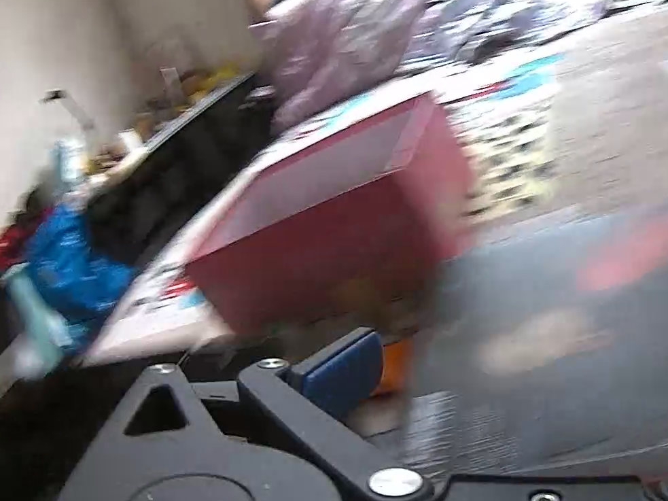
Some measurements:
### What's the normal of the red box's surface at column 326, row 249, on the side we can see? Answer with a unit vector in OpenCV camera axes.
[-0.29, 0.58, -0.76]

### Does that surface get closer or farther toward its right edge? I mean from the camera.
Closer.

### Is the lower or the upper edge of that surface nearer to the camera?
Upper.

